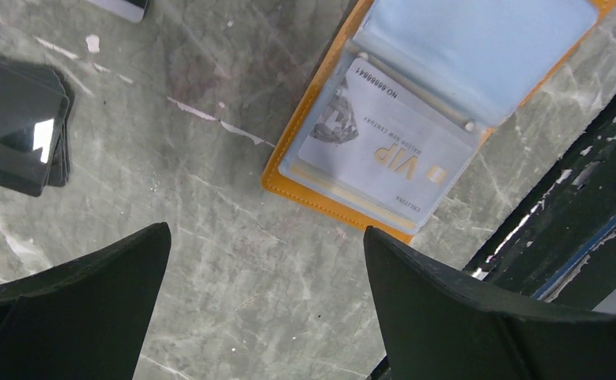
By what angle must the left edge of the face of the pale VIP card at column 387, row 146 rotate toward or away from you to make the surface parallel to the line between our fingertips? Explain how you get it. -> Normal (right, down, forward): x=0.21, y=0.42, z=-0.88
Line between the fingertips: x=1.00, y=0.01, z=0.08
Result: turn it 8 degrees away from me
